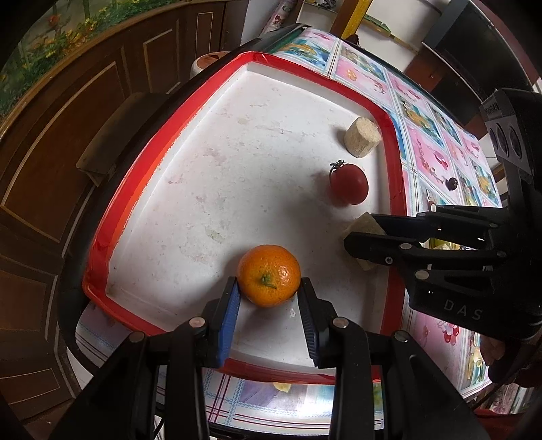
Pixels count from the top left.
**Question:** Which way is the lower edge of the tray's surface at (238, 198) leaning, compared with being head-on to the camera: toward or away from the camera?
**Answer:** toward

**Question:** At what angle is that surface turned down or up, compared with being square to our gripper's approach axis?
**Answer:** 35 degrees up

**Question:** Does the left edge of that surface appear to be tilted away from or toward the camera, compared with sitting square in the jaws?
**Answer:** toward

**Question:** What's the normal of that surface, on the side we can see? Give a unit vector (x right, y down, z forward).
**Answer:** x=0.23, y=-0.37, z=-0.90

